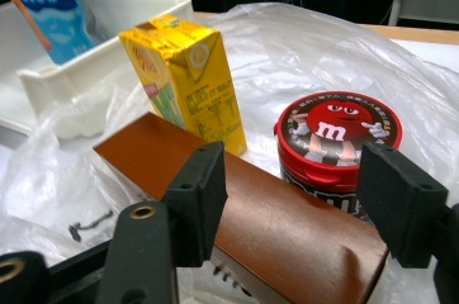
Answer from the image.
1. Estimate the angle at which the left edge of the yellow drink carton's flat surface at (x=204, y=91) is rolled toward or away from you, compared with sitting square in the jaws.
Toward by 44 degrees
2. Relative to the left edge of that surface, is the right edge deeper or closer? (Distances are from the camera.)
Deeper
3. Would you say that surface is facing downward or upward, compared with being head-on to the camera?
Down
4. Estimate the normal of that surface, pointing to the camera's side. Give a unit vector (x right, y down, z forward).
x=0.61, y=0.44, z=-0.66
